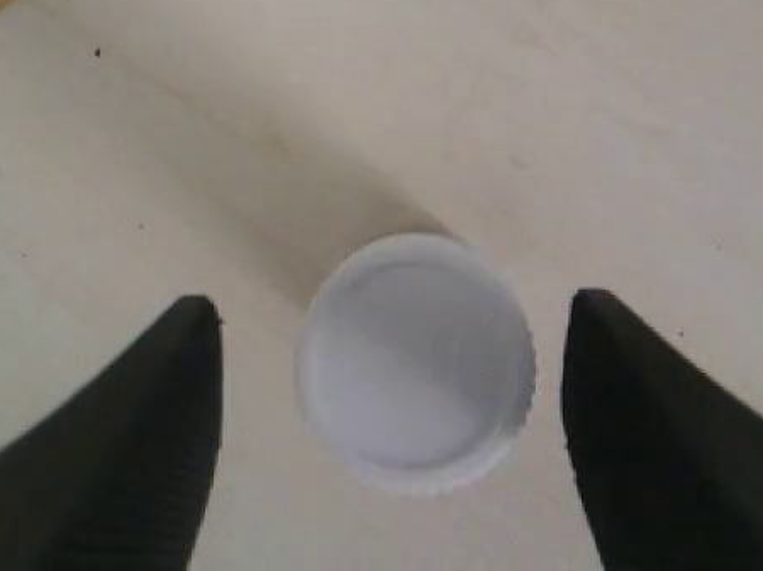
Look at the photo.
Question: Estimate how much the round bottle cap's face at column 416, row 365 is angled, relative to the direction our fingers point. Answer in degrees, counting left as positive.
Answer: 10

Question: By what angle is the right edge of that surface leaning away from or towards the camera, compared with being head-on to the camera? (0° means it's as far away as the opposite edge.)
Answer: 6 degrees towards

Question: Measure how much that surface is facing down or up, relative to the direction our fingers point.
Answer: 29 degrees up

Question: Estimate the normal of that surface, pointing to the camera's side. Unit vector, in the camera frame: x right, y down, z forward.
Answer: [-0.15, 0.03, -0.99]

